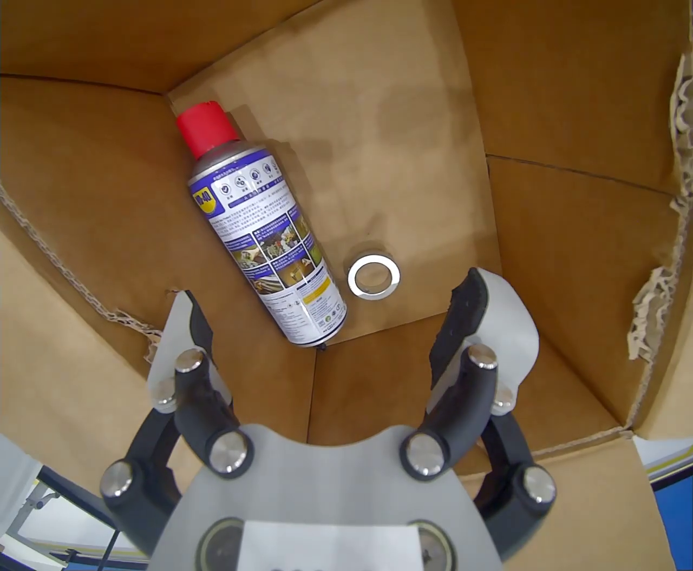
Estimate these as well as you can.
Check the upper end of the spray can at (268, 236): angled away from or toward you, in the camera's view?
toward me
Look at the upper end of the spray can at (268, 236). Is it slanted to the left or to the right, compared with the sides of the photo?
to the left
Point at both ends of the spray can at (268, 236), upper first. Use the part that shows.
(192, 106) and (331, 342)
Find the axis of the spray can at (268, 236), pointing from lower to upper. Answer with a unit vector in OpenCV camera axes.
x=-0.39, y=-0.79, z=-0.47
